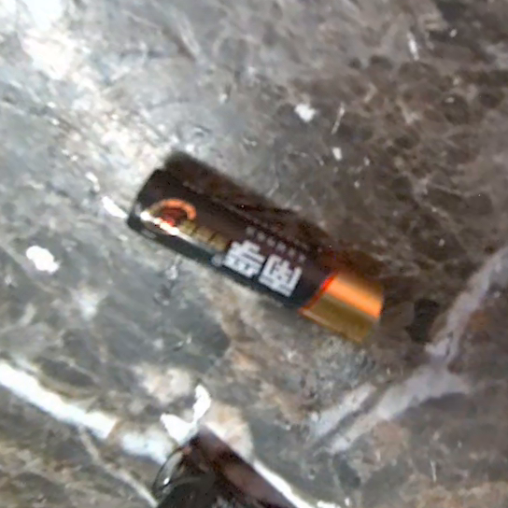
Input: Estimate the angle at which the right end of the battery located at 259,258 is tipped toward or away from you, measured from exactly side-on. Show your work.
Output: Ends: right 377,321; left 138,194
Axis, left to right (right, down, forward): (0.89, 0.45, 0.07)
Result: Away from me by 5 degrees.
